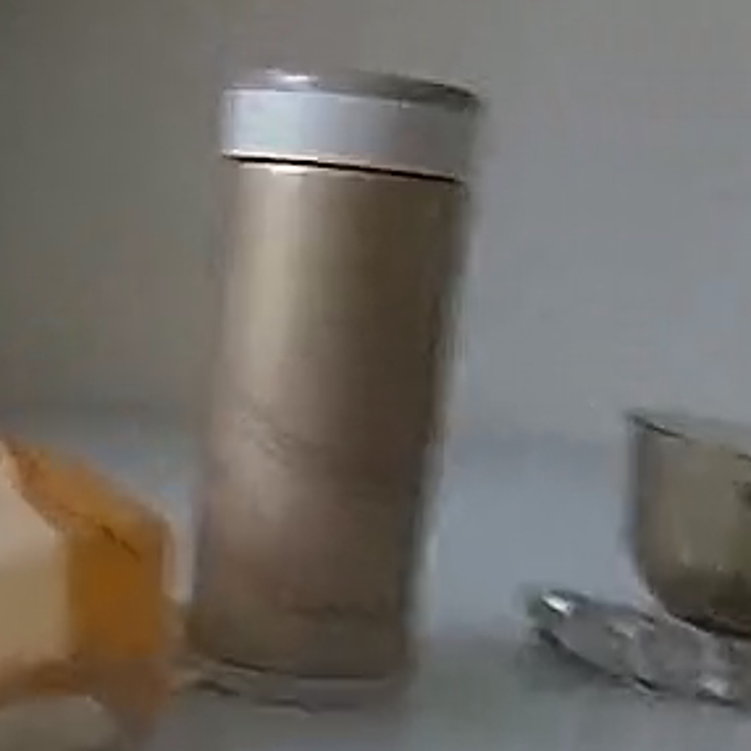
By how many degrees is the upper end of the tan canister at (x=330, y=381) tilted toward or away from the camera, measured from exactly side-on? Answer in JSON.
{"direction": "toward", "degrees": 6}
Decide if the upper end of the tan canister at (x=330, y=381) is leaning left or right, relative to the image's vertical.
right
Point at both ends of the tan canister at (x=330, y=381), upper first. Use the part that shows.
(x=375, y=73) and (x=286, y=697)
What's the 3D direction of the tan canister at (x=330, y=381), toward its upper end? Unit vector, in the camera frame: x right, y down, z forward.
x=0.15, y=-0.98, z=-0.10
